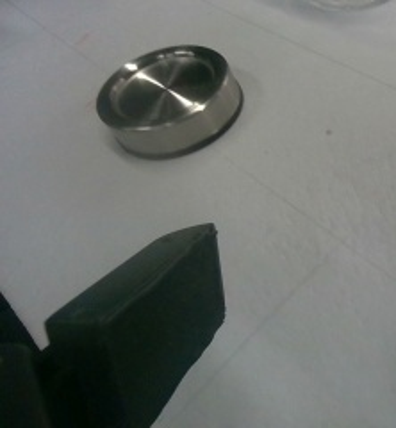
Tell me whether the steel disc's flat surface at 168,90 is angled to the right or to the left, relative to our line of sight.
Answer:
left
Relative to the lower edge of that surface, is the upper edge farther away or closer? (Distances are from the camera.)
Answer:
farther away
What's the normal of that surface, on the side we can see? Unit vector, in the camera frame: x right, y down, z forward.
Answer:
(-0.43, -0.53, -0.73)
